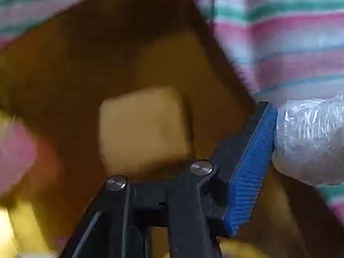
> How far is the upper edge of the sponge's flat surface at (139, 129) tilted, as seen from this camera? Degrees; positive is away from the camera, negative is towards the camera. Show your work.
Normal (right, down, forward): x=-0.20, y=-0.31, z=-0.93
Result: 19
